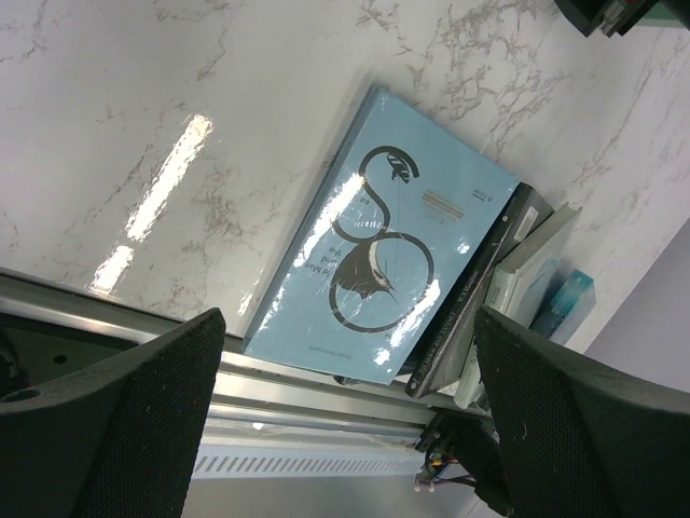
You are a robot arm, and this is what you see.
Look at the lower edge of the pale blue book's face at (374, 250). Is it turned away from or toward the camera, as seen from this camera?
away
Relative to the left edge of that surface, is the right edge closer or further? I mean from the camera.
further
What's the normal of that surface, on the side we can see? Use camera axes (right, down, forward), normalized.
x=0.35, y=0.44, z=-0.83
